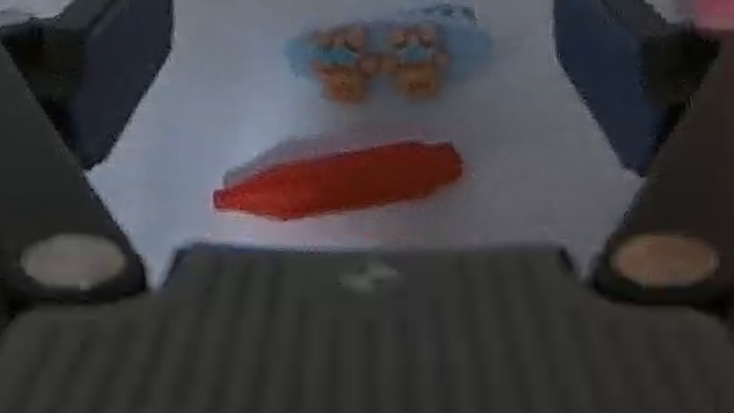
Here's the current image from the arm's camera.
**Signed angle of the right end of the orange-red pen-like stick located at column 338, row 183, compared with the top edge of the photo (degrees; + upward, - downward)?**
8

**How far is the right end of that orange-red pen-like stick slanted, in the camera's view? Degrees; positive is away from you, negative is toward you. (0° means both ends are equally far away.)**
-3

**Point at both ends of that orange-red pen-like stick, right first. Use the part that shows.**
column 463, row 163 and column 213, row 200

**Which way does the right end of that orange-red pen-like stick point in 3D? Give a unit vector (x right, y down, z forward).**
[0.99, -0.16, -0.03]

